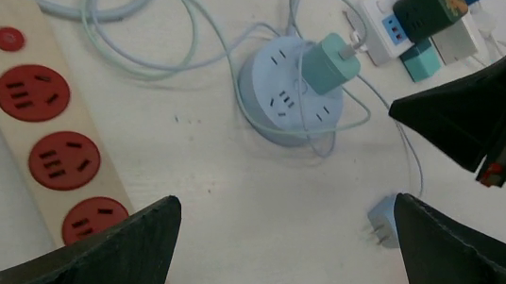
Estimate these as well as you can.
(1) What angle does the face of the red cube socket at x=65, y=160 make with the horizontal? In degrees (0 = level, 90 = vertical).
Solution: 3°
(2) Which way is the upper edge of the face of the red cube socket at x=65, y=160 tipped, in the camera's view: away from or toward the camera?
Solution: Away
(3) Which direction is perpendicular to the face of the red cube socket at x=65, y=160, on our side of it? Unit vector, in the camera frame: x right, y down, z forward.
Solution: [0.48, -0.25, -0.84]
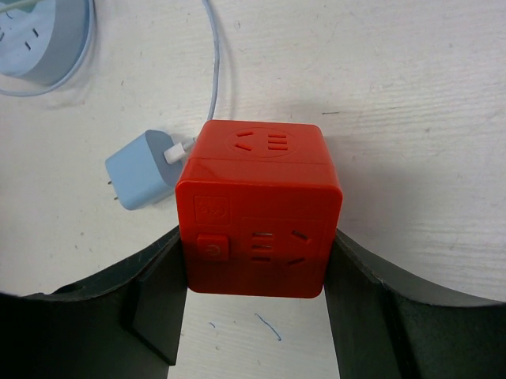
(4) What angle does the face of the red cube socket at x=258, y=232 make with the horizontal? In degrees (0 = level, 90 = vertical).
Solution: 31°
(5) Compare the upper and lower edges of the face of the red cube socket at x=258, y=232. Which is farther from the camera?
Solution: Lower
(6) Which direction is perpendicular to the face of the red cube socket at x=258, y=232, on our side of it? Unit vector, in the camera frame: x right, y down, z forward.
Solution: [-0.05, 0.50, -0.87]
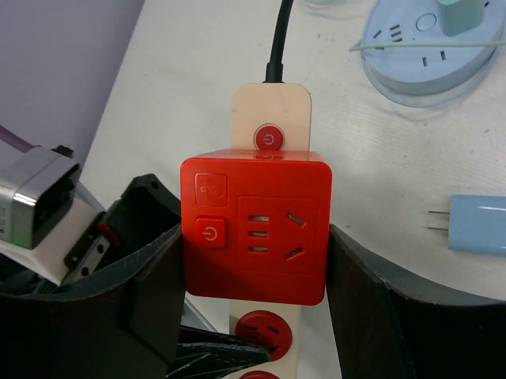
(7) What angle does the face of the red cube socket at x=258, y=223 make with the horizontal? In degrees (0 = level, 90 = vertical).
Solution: 32°
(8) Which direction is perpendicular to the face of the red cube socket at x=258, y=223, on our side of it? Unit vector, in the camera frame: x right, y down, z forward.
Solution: [-0.15, 0.21, -0.97]
